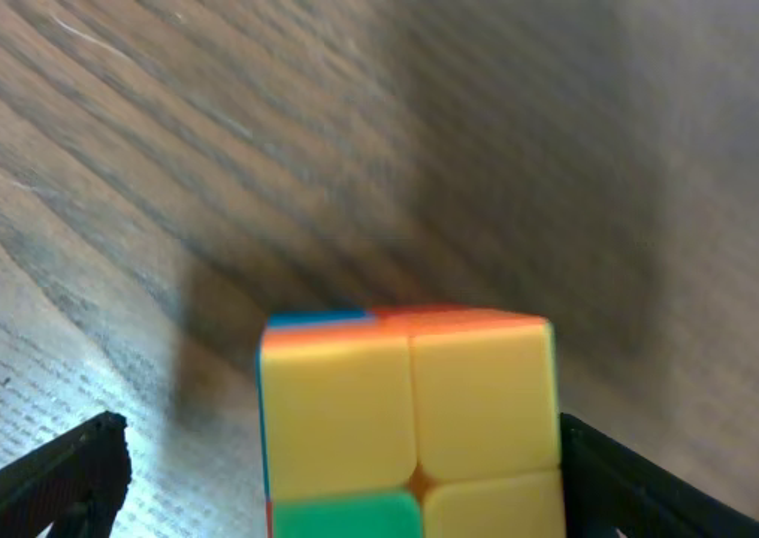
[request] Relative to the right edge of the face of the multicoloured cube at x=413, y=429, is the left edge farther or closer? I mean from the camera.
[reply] Closer
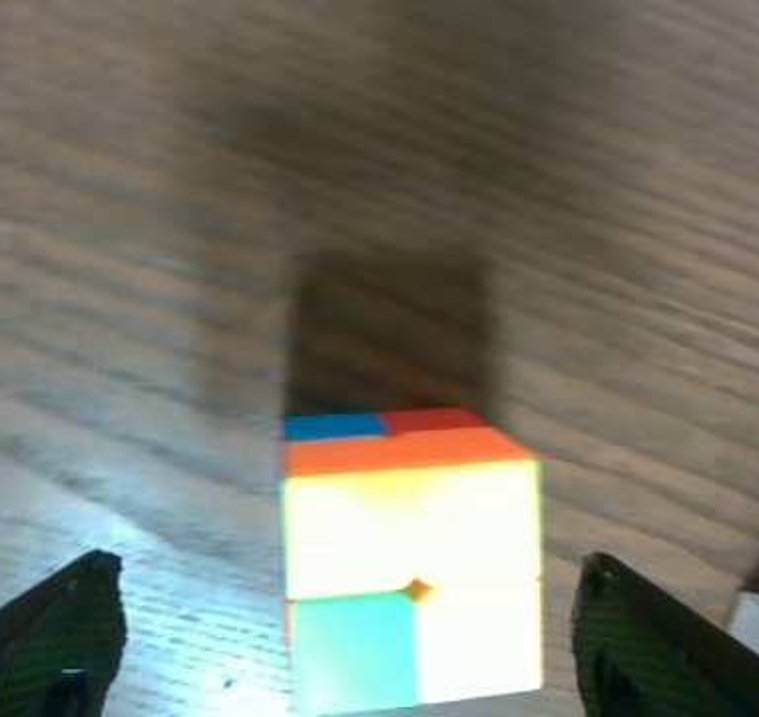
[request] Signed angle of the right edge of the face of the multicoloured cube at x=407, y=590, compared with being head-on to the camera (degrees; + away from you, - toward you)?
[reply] 12
